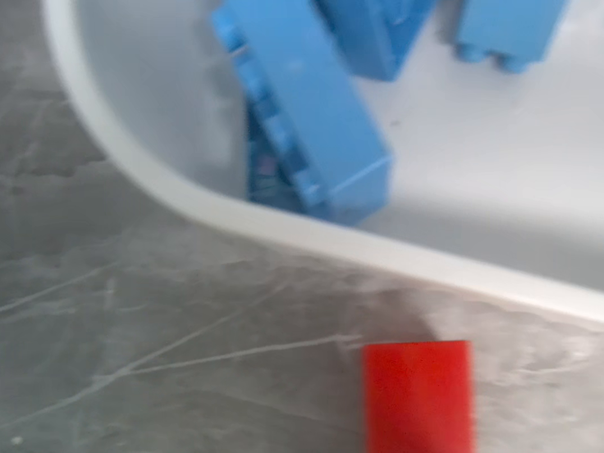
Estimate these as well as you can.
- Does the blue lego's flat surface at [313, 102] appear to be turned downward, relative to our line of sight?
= No.
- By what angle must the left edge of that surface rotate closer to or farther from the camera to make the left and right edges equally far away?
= Turn it 6° closer to the camera.
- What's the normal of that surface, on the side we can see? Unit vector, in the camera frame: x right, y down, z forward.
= [-0.13, -0.29, -0.95]
